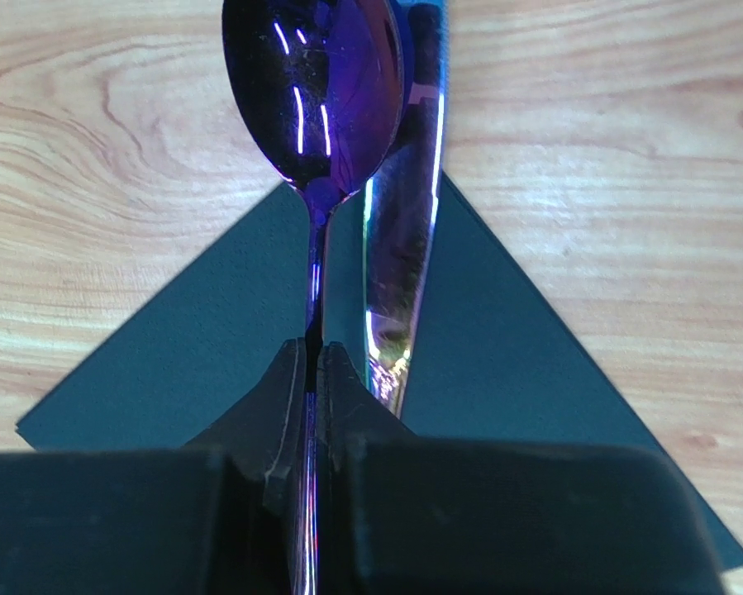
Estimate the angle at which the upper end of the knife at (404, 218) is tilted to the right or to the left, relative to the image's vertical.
8 degrees to the right

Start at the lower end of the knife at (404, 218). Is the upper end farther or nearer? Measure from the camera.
nearer

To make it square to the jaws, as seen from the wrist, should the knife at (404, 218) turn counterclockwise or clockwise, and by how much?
turn it 4 degrees counterclockwise

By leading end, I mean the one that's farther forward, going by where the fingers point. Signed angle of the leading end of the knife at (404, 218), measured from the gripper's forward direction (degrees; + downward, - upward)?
-67

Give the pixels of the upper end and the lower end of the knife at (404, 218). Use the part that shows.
(435, 0) and (375, 413)

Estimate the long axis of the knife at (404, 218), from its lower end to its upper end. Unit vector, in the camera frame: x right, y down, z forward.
x=0.11, y=-0.88, z=-0.46

